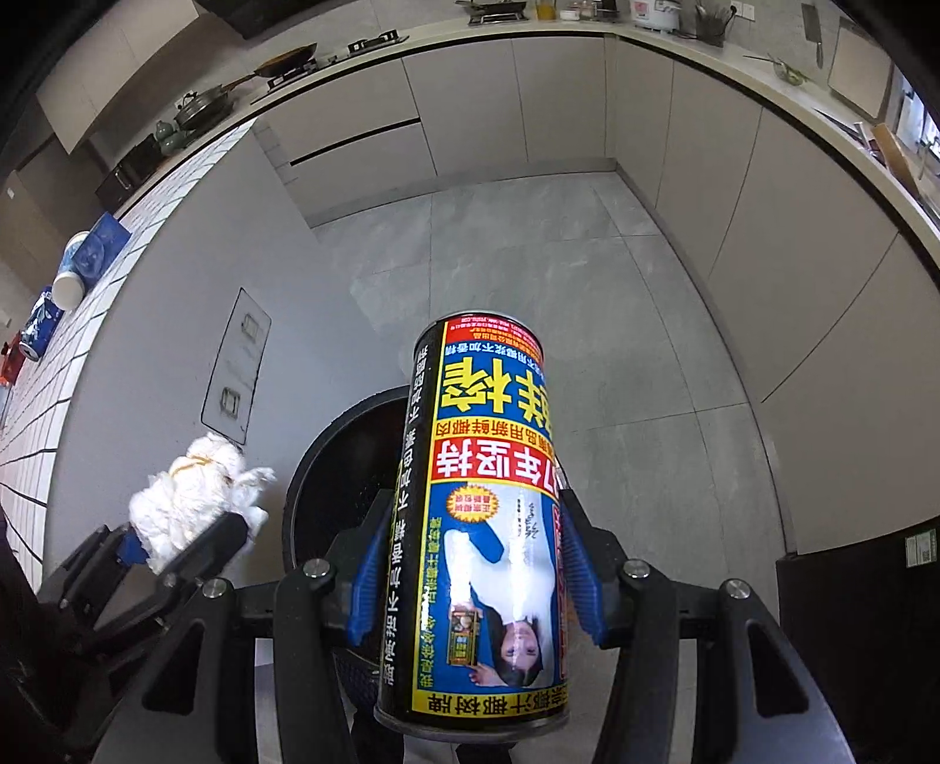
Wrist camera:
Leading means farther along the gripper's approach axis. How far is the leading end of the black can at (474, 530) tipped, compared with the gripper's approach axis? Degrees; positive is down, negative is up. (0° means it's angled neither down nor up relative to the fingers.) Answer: -41
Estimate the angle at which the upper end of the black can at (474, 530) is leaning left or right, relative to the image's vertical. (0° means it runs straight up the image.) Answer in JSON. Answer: {"direction": "left", "degrees": 1}
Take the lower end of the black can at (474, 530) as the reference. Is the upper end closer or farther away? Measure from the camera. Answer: farther away
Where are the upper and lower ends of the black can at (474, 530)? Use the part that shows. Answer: (472, 312) and (476, 742)
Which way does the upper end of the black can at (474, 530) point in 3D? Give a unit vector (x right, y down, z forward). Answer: [0.00, -0.79, 0.61]
